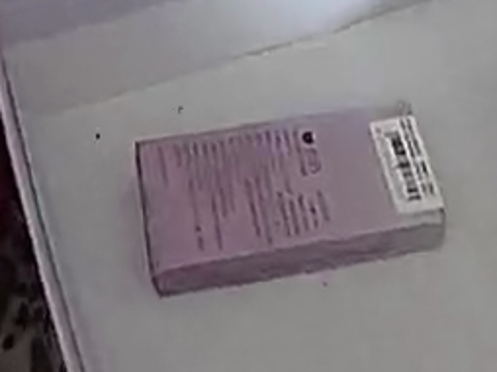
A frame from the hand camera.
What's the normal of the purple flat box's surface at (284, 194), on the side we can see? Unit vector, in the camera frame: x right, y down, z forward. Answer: [-0.10, -0.57, -0.82]
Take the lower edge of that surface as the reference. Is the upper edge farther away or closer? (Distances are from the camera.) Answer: Farther away
